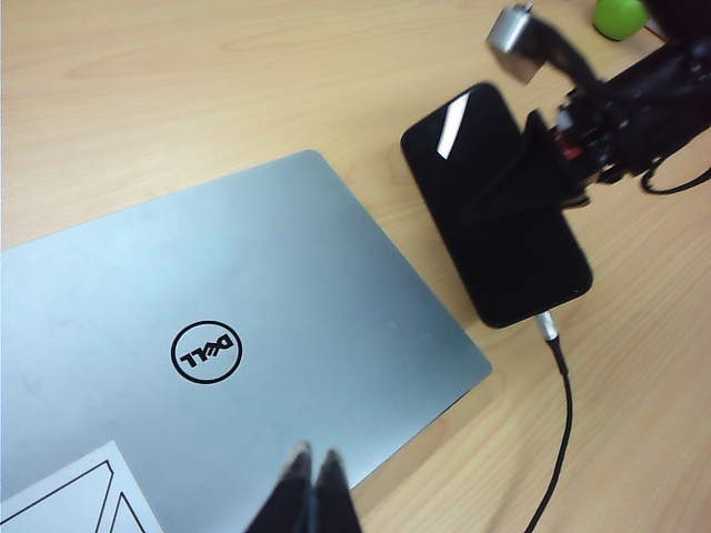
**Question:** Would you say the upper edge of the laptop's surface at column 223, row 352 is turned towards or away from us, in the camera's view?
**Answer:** away

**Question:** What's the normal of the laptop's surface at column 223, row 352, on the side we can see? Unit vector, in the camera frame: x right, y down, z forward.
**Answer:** (0.30, -0.52, -0.80)

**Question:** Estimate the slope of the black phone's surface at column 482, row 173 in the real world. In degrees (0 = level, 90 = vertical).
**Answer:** 58 degrees

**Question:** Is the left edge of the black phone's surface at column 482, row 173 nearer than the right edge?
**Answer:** nope

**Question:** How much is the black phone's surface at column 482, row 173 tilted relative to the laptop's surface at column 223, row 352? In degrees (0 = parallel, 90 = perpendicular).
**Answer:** 58 degrees

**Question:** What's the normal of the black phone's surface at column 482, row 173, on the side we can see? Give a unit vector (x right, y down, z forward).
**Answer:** (-0.56, -0.06, -0.82)

